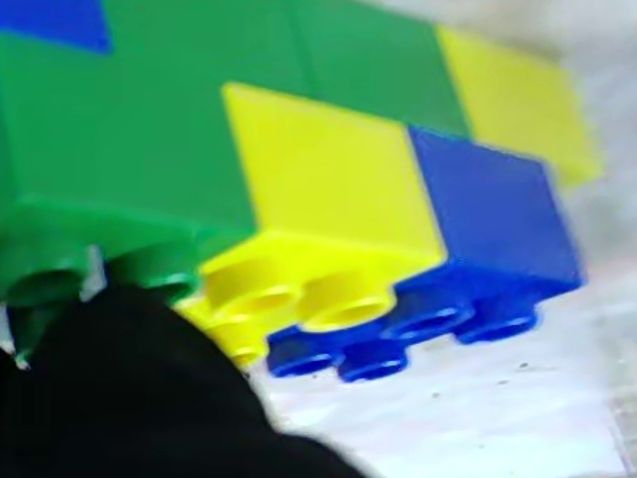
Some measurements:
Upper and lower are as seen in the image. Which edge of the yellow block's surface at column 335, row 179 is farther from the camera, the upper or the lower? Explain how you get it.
Normal (right, down, forward): (0.77, -0.42, -0.48)
Result: the upper edge

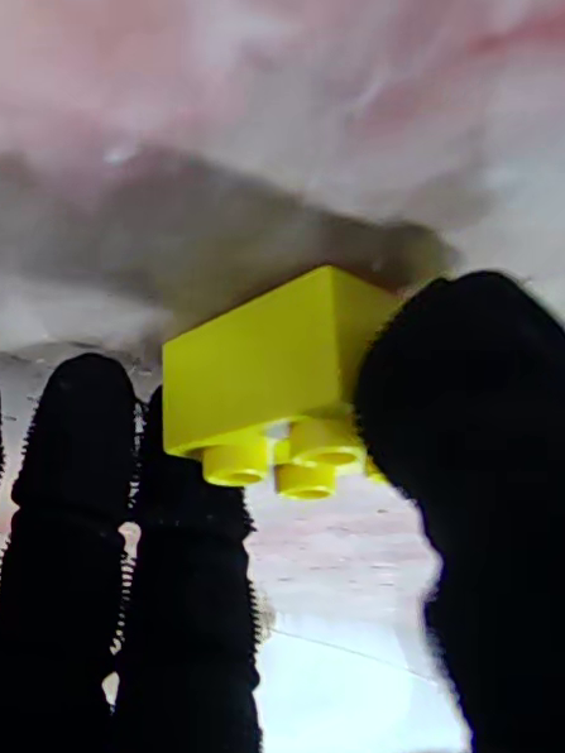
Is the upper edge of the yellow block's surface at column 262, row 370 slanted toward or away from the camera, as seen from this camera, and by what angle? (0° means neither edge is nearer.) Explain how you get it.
Normal (right, down, forward): (-0.56, -0.21, -0.80)
Result: away from the camera by 15 deg

